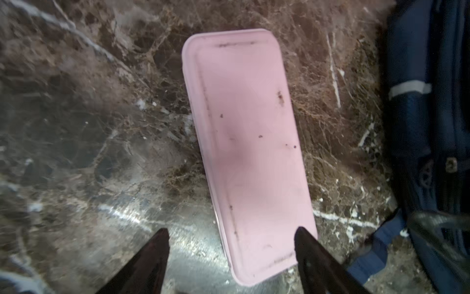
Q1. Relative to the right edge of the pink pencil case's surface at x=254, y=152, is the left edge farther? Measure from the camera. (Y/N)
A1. N

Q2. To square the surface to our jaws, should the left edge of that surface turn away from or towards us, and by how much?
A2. turn it away from us by 15 degrees

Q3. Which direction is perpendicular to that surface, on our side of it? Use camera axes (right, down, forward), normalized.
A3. x=0.29, y=0.01, z=-0.96

